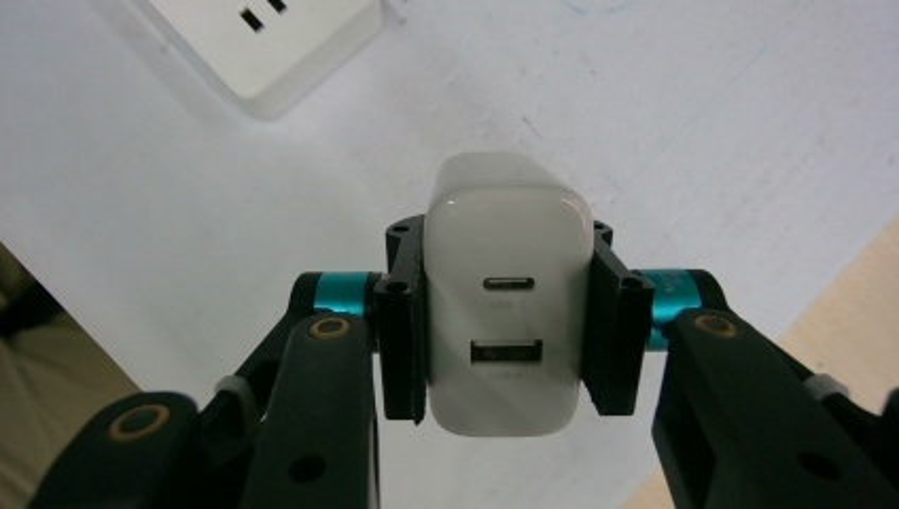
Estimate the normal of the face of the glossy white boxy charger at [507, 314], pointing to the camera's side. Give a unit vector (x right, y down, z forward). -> [0.01, 0.28, -0.96]
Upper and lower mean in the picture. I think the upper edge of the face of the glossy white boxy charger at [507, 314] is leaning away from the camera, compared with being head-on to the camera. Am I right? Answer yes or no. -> No.
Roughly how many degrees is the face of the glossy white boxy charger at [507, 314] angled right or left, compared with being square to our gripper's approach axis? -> 0°.
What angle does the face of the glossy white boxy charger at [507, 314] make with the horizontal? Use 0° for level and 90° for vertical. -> 20°.
